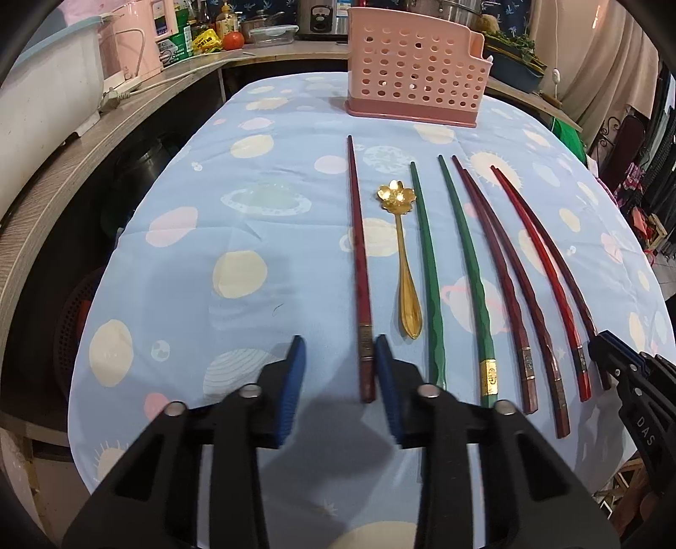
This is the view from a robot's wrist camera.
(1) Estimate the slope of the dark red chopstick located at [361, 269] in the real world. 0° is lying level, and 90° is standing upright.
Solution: 1 degree.
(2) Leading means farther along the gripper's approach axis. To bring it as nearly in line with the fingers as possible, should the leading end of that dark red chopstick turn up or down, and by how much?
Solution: Turn it 41 degrees down.
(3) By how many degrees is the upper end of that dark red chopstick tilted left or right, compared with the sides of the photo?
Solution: 4 degrees left.
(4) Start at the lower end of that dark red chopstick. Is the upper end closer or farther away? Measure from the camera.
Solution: Farther away.
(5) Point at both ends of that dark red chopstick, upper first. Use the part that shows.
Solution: [349, 135] and [368, 403]
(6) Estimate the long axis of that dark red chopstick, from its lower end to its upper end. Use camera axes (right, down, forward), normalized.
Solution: [-0.01, -0.84, 0.55]
